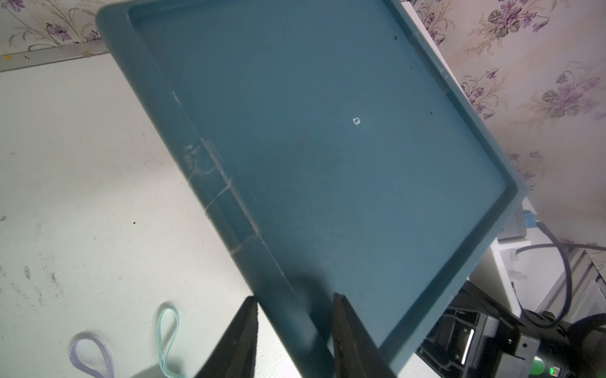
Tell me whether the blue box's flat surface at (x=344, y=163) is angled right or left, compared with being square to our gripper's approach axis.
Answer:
Right
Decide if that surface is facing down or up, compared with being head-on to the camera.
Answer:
Up
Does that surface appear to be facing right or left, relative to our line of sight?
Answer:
Right
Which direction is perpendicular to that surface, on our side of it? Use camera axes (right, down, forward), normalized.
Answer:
x=0.32, y=-0.24, z=-0.92
